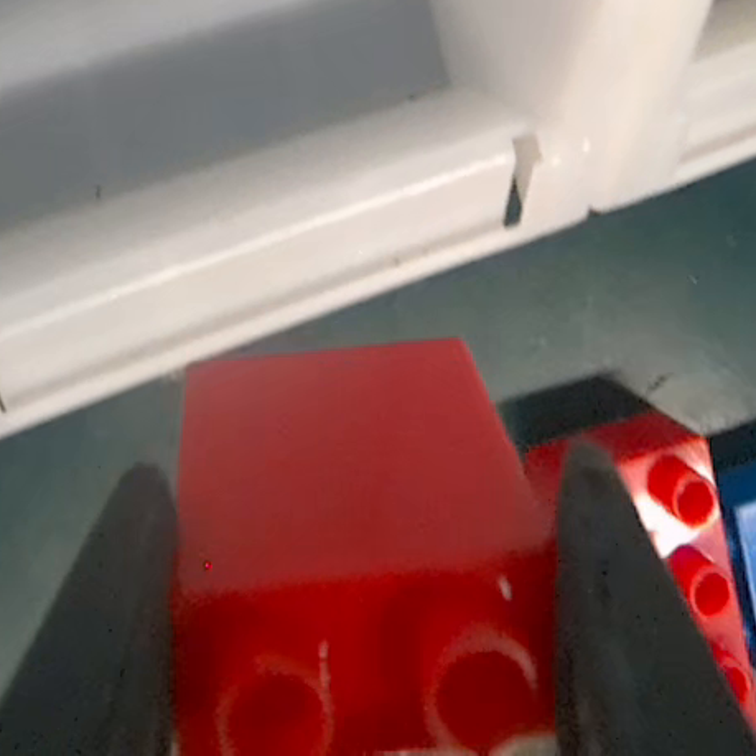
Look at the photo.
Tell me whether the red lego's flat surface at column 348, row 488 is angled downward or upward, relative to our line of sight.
upward
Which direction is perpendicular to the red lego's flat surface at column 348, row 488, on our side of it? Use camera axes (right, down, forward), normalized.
(-0.05, -0.89, -0.45)
